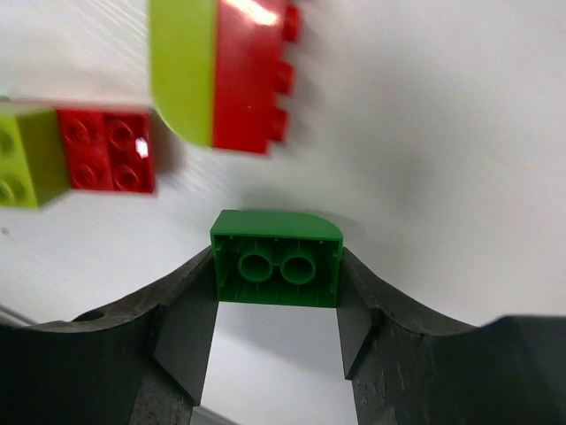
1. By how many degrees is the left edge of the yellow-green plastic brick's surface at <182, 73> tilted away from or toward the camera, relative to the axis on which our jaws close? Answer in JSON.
{"direction": "away", "degrees": 1}
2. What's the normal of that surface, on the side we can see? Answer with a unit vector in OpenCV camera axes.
(-0.05, 0.41, -0.91)
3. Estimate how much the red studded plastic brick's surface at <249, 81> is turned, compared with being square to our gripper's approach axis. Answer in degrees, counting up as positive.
26
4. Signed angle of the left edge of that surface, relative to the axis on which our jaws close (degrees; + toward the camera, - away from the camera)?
1
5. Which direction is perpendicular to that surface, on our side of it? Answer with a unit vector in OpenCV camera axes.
(-0.02, 0.41, -0.91)
